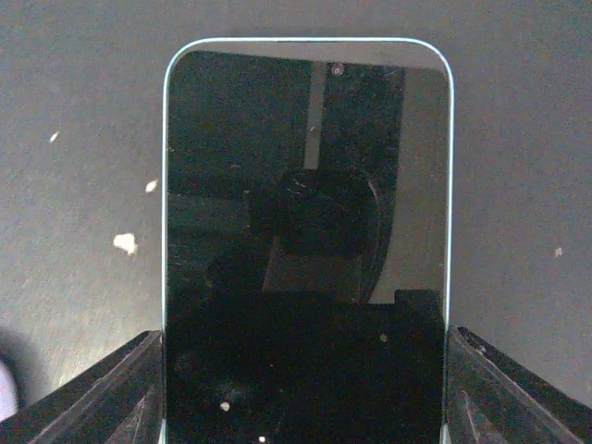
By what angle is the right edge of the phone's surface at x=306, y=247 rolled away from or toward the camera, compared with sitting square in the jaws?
0°
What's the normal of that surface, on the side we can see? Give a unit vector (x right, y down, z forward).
x=-0.01, y=-0.02, z=-1.00
